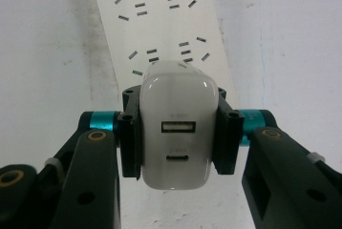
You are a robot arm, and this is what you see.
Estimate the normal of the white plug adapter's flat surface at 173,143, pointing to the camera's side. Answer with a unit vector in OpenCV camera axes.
(0.05, 0.29, -0.96)

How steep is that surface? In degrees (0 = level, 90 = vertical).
18°

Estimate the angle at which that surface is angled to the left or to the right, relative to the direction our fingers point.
2° to the left

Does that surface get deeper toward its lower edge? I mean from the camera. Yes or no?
yes

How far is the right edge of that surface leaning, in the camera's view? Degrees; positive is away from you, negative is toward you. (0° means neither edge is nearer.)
3

